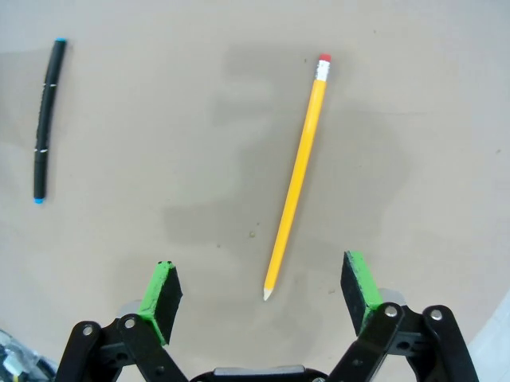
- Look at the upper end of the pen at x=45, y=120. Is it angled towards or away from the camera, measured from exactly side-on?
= Towards the camera.
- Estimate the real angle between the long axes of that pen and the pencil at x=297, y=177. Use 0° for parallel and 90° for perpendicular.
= 6 degrees.
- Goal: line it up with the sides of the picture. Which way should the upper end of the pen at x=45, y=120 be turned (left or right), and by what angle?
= Turn it left by 8 degrees.
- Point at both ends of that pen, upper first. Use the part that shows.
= x=61, y=38 and x=39, y=203
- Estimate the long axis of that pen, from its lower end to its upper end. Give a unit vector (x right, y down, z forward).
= (0.30, -0.91, -0.30)
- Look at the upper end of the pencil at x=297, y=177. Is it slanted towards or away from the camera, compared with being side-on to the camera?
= Towards the camera.
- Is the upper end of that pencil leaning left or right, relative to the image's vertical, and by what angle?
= Right by 14 degrees.
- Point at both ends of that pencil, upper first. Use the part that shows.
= x=326, y=54 and x=264, y=300
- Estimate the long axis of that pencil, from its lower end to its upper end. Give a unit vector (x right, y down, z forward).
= (0.19, -0.93, -0.32)
